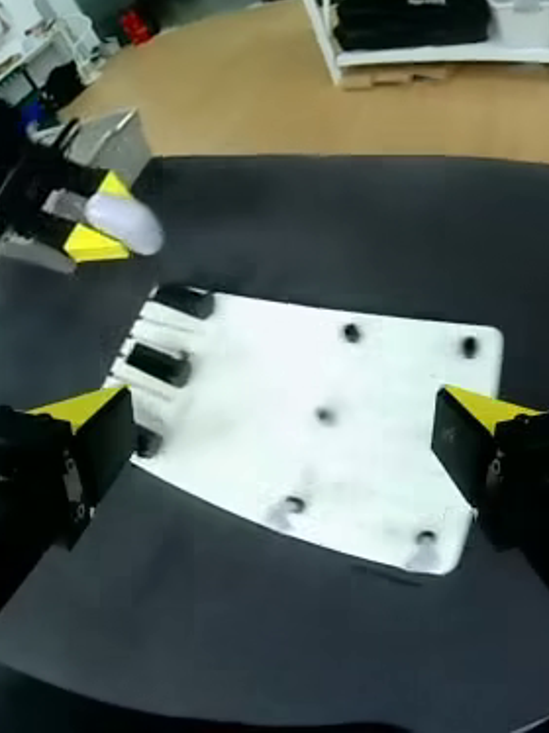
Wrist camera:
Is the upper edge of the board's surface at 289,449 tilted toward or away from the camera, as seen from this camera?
Away from the camera.
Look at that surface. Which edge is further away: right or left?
The left edge.
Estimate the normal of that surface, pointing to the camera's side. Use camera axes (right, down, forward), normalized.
(-0.37, -0.39, -0.85)
